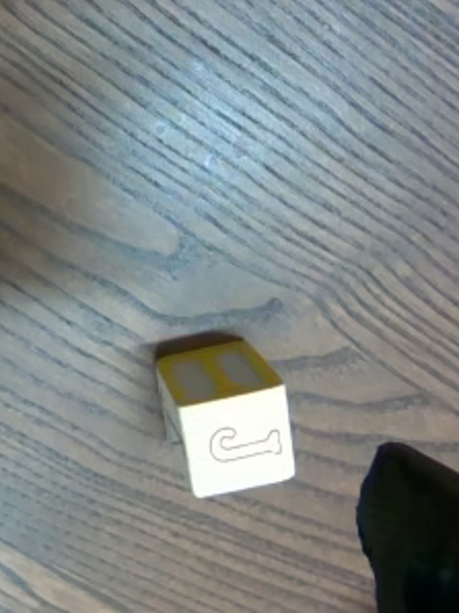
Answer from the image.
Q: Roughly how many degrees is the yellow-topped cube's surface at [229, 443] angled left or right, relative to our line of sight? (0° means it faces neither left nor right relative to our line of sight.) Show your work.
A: Normal (right, down, forward): [0.30, 0.35, -0.89]
Result: 20 deg right
